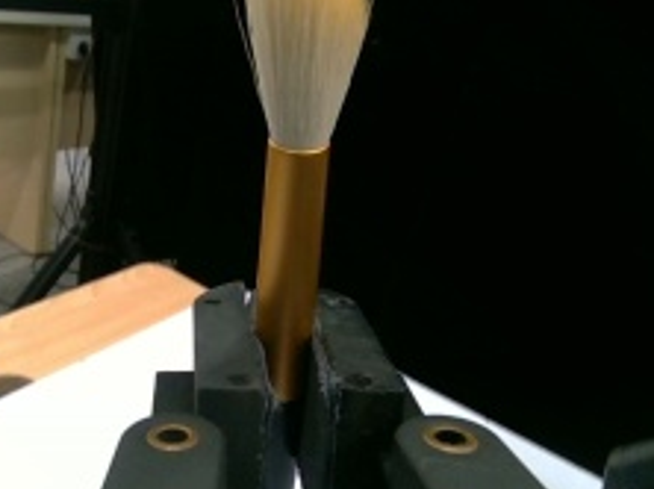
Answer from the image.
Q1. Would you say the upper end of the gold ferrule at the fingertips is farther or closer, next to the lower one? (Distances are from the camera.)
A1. Closer

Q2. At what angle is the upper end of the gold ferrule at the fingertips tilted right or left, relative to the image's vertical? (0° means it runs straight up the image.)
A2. Right by 4°

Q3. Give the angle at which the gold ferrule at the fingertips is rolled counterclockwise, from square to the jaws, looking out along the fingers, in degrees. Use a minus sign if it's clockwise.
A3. -1

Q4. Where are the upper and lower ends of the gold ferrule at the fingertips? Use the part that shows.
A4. <298, 143> and <281, 398>

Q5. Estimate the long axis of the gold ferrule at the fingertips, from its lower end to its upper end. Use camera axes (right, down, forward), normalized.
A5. x=0.07, y=-0.97, z=-0.23

